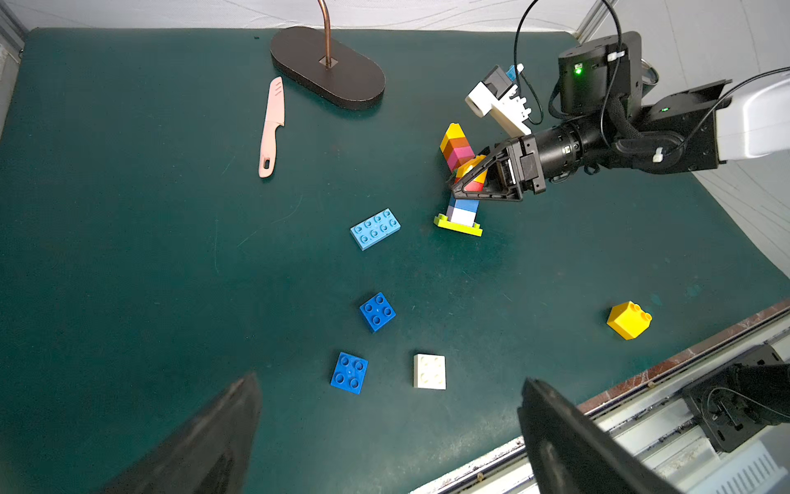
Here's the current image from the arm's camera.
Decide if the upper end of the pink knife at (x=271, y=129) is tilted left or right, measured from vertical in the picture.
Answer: right
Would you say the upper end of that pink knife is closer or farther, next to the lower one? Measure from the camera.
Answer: farther
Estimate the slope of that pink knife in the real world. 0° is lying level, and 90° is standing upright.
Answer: 0 degrees
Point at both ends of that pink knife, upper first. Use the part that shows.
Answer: (x=279, y=76) and (x=263, y=178)
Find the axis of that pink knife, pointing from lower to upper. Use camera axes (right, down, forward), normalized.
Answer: (-0.07, -0.91, 0.41)
